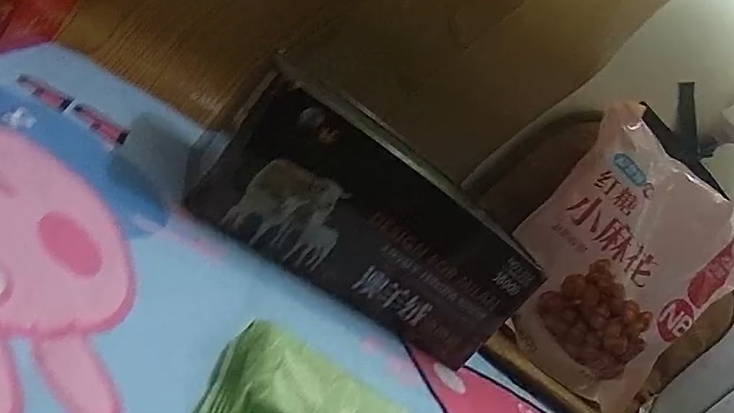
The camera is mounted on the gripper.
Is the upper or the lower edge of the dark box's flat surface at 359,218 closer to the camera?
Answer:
upper
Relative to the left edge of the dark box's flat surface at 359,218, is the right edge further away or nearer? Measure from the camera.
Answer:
further away
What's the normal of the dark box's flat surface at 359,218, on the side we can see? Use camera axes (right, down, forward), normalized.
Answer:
[0.21, 0.35, -0.91]
